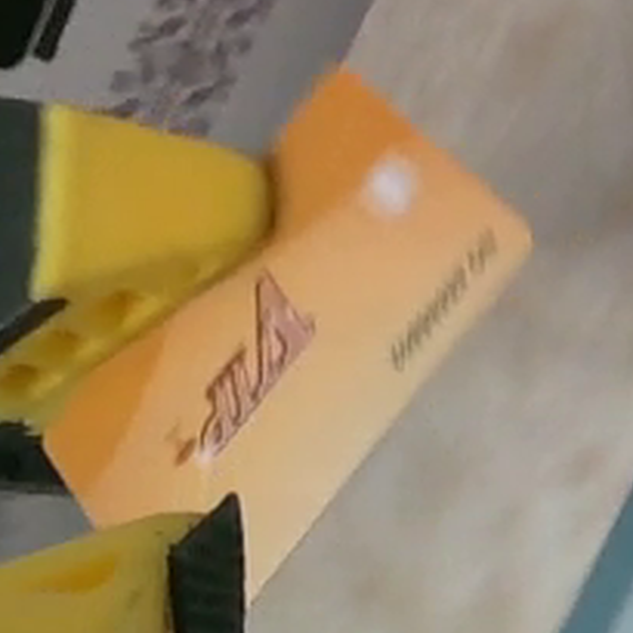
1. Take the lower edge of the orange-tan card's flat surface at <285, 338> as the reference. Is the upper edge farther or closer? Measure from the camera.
farther
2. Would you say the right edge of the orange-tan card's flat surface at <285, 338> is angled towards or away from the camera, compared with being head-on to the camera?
towards the camera
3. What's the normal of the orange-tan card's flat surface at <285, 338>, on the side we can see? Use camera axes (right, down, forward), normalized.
(-0.55, -0.19, -0.81)
